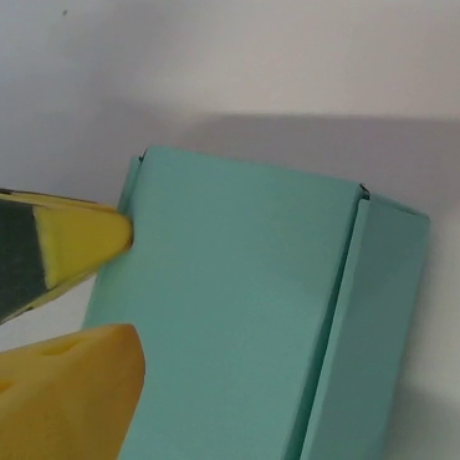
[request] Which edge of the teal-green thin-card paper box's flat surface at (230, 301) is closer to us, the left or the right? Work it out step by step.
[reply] Normal (right, down, forward): (-0.74, -0.16, -0.66)
Result: Right.
